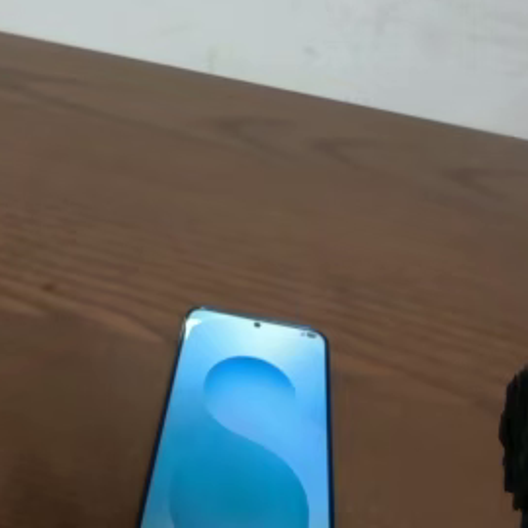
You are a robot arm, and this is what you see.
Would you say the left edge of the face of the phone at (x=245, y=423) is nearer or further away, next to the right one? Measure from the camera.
nearer
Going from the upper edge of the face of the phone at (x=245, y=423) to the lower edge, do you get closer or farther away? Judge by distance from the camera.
closer
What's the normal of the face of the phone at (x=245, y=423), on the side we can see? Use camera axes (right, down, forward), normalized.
[0.20, -0.76, -0.62]
